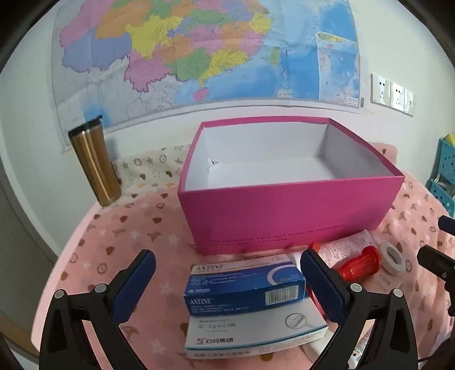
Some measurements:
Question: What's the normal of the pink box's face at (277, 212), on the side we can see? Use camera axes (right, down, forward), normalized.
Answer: (0.02, 0.58, -0.82)

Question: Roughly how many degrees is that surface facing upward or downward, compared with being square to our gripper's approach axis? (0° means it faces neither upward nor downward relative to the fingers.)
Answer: downward by 24 deg

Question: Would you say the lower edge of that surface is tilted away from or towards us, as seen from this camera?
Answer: away from us

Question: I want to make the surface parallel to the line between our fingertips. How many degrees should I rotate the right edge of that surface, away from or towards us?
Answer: turn it towards us by 1 deg

